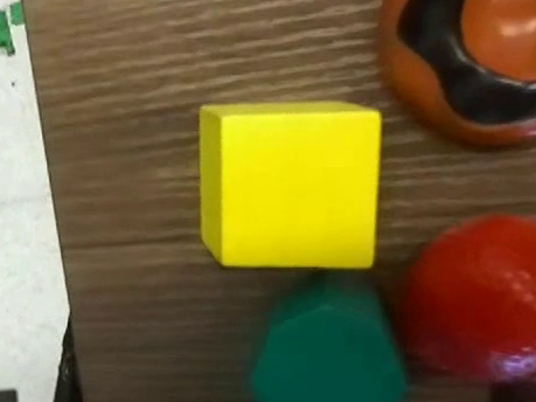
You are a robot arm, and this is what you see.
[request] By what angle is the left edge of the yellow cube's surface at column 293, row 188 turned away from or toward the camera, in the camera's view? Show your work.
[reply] Normal (right, down, forward): [-0.06, 0.19, -0.98]
Result: away by 2°
